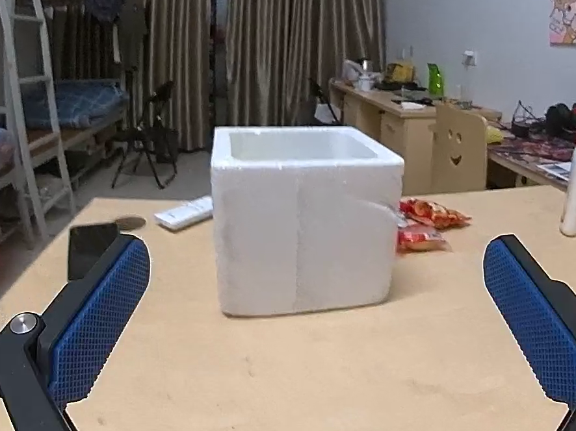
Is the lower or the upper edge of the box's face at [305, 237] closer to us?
upper

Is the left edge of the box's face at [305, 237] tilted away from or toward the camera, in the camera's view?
toward

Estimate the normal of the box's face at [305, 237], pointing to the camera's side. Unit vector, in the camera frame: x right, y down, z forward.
x=0.16, y=0.40, z=-0.90

